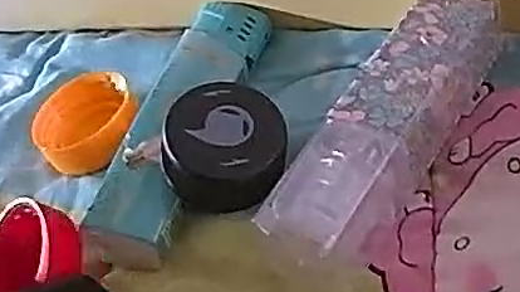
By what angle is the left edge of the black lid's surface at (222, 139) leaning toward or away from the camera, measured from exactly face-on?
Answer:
1 degree toward
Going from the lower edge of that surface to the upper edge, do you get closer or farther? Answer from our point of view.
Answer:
Farther
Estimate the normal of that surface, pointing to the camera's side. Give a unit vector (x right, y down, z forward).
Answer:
[0.06, -0.57, -0.82]
